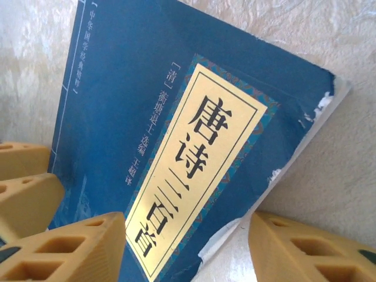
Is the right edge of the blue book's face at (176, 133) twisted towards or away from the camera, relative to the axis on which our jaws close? towards
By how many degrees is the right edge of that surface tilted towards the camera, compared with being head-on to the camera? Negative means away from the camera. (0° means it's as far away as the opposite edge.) 42
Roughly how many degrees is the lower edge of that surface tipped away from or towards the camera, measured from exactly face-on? 4° away
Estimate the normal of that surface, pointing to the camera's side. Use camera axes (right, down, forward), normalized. x=-0.63, y=0.08, z=-0.77
